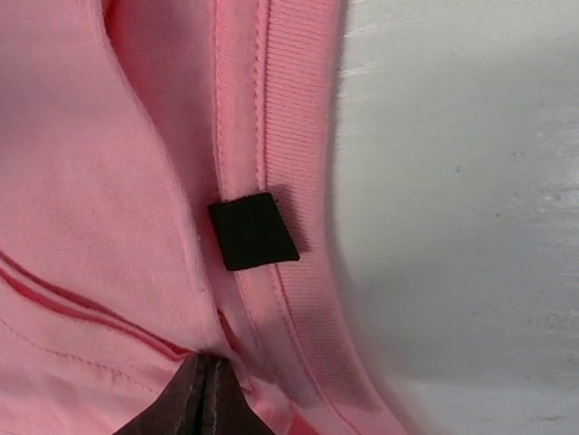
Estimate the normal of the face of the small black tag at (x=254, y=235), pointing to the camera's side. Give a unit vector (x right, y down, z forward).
(-0.28, 0.44, -0.85)

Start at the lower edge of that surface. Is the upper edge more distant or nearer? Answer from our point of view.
nearer

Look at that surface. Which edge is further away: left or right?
left

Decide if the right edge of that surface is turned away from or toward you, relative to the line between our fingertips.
toward

